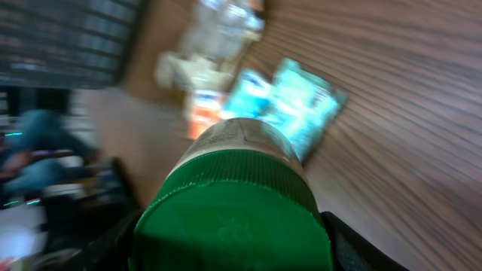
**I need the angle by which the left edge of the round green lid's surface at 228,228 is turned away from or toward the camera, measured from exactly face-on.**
5° away from the camera

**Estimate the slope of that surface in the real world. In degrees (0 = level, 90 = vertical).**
42°

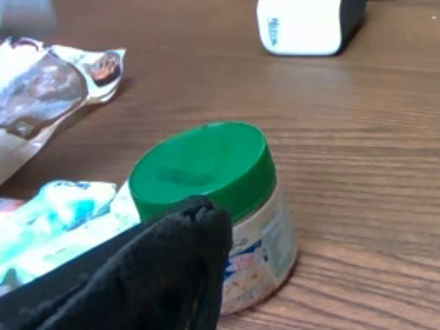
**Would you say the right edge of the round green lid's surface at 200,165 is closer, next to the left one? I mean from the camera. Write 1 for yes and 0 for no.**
1

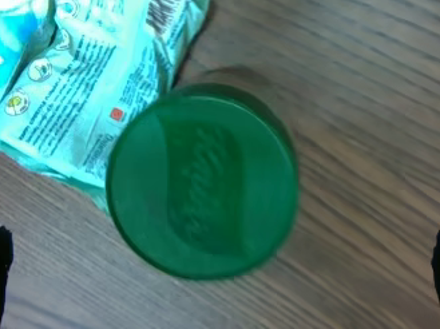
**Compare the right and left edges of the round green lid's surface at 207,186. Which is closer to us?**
the right edge

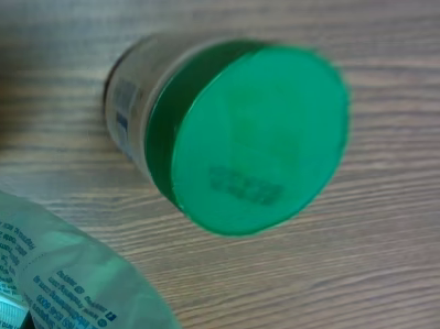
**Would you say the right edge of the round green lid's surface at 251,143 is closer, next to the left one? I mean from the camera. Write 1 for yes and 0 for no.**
0

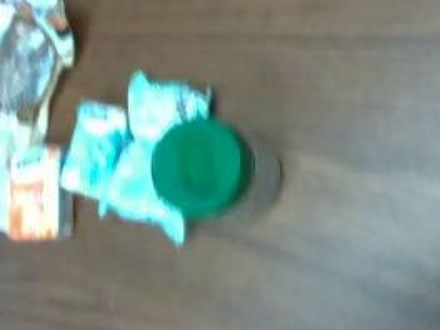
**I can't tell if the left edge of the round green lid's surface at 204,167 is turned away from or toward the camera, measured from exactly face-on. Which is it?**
away from the camera

